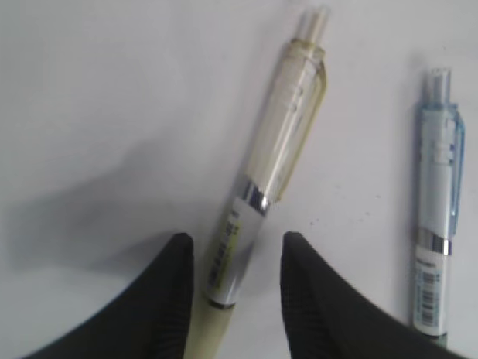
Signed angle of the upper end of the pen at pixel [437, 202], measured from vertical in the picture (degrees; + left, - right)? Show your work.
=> Ends: upper [446, 68]; lower [428, 342]
Result: -4
